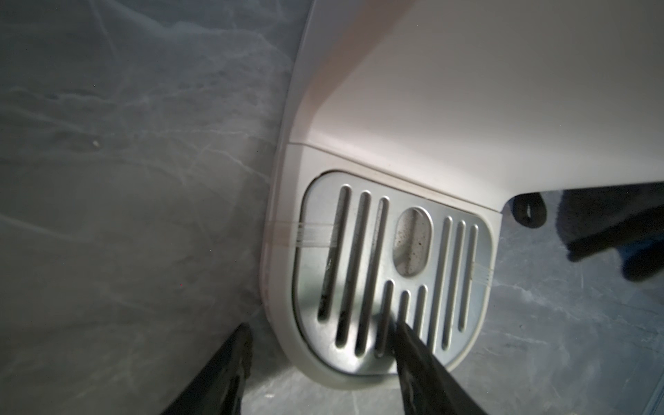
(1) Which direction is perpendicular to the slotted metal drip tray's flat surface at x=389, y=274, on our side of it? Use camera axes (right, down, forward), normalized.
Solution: [0.39, 0.00, -0.92]
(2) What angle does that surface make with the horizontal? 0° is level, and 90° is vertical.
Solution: 1°
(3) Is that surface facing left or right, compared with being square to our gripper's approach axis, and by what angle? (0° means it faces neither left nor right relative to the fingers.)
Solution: right by 24°
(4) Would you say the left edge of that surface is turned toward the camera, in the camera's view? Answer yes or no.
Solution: yes
